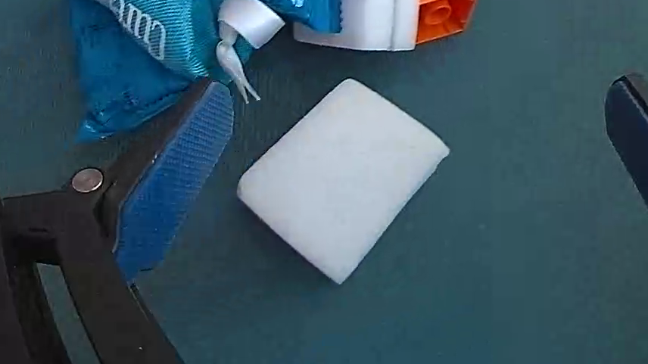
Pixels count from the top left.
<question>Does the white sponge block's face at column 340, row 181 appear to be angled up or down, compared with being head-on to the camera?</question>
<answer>up</answer>
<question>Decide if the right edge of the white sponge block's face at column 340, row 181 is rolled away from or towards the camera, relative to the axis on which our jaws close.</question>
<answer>away from the camera</answer>
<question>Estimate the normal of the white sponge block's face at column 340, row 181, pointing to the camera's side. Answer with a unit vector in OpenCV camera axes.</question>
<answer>(-0.02, -0.25, -0.97)</answer>
